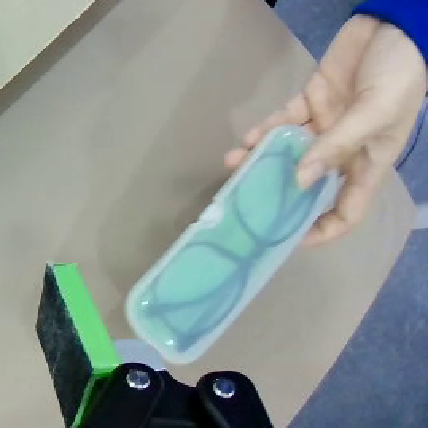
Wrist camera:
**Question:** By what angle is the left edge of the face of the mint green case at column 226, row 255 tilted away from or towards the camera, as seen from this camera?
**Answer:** Towards the camera by 13°.

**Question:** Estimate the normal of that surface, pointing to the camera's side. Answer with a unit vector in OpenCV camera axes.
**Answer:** [0.21, 0.02, -0.98]

